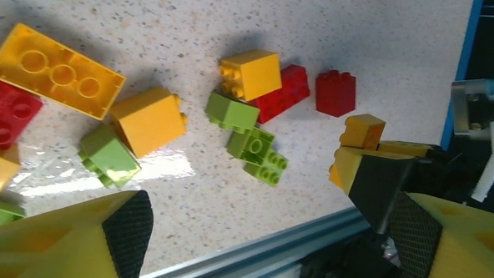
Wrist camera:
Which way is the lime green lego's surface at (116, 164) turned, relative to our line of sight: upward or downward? down
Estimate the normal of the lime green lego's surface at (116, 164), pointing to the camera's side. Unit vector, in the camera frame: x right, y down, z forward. x=0.57, y=0.32, z=-0.76
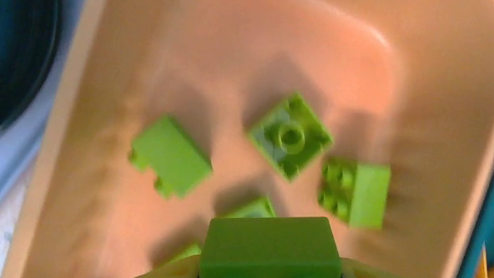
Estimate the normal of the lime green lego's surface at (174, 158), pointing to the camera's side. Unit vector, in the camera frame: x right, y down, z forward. x=0.16, y=0.07, z=-0.98
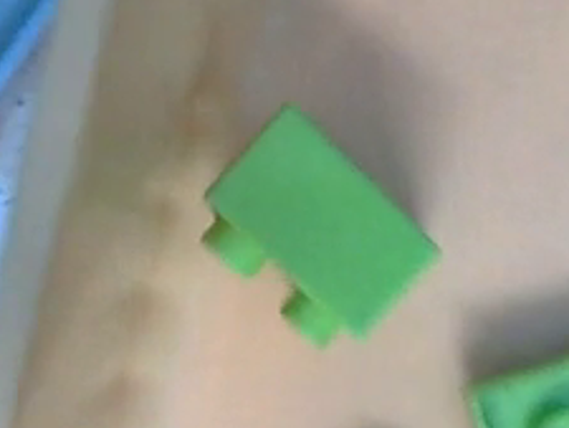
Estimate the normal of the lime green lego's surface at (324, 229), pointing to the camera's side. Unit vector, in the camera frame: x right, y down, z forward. x=-0.04, y=-0.02, z=-1.00
